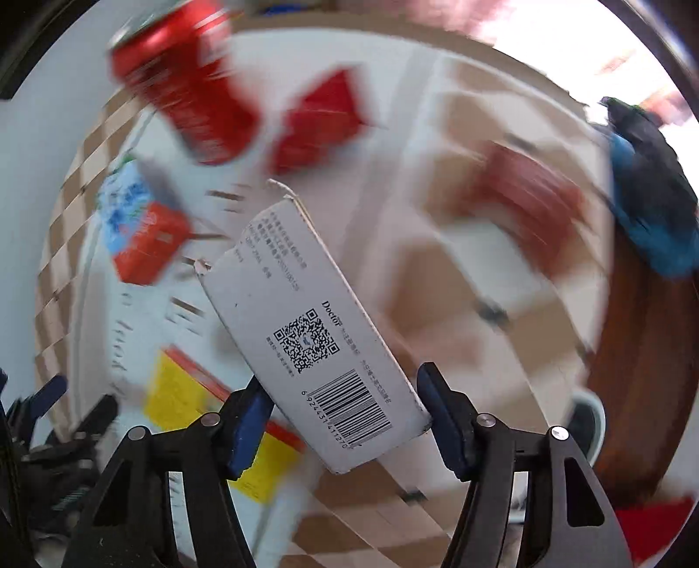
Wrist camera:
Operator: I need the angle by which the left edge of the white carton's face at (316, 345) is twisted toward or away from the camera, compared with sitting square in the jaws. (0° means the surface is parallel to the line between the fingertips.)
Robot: 0 deg
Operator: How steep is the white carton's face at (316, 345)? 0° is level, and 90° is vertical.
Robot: 8 deg
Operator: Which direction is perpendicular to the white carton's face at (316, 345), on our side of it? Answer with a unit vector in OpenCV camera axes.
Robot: x=0.02, y=0.02, z=-1.00
